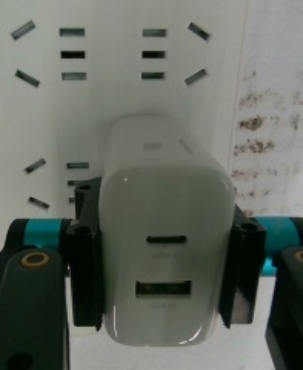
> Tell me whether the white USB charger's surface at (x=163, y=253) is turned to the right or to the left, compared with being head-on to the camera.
Right
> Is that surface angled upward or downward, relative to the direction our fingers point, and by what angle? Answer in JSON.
{"direction": "down", "degrees": 5}
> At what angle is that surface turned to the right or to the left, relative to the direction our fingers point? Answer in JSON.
{"direction": "right", "degrees": 3}
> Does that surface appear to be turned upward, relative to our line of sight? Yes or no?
No
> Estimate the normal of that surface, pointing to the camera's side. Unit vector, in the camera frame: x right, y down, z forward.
x=0.15, y=0.37, z=-0.92
